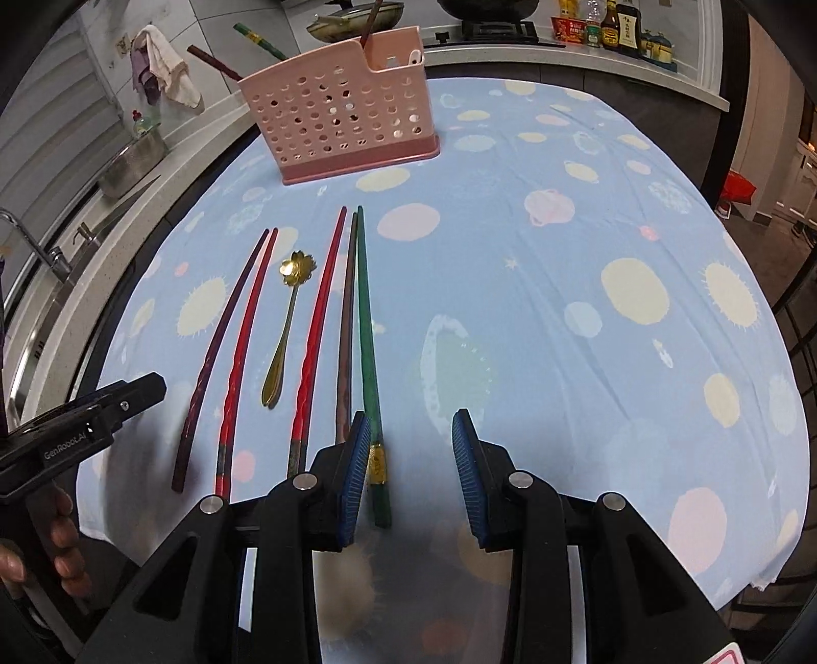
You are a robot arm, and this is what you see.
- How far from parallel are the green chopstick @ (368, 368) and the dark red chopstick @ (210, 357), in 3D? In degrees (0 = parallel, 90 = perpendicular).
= 12 degrees
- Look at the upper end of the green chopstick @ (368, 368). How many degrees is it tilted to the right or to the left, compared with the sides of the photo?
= To the left by 5 degrees
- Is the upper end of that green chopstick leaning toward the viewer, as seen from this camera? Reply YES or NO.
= NO
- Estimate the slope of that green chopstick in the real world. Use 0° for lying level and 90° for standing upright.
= 0 degrees
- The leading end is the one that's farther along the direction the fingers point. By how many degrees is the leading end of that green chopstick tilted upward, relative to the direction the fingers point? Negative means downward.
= 43
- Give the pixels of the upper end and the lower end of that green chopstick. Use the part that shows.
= (359, 206) and (386, 528)
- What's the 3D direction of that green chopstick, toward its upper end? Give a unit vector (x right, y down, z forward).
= [-0.13, -0.82, 0.56]
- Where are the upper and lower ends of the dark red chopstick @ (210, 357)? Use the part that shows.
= (267, 229) and (176, 492)
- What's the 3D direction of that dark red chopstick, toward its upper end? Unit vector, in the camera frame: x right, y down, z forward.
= [0.07, -0.84, 0.53]
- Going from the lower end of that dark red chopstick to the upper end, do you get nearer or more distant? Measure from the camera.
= More distant
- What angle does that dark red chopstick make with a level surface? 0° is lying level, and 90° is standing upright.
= 0 degrees
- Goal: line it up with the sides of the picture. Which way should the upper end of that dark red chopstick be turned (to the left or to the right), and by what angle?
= Turn it to the left by 19 degrees
